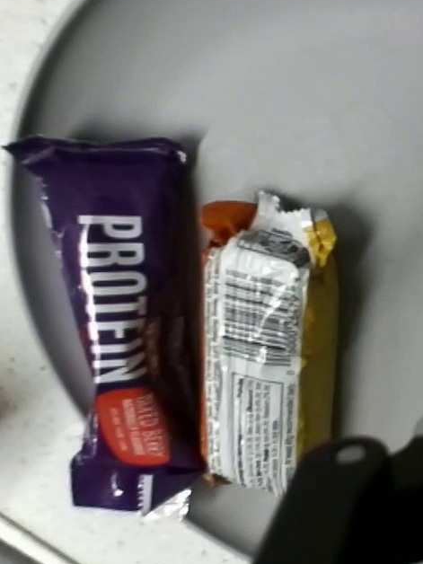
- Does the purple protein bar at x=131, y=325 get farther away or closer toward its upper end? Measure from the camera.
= Closer.
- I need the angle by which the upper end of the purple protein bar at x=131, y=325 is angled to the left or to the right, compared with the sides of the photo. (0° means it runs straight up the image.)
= To the left by 6 degrees.
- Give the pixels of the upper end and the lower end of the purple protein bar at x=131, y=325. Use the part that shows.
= x=111, y=136 and x=151, y=512
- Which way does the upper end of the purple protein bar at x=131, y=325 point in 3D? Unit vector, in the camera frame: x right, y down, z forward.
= x=-0.06, y=-0.96, z=-0.27
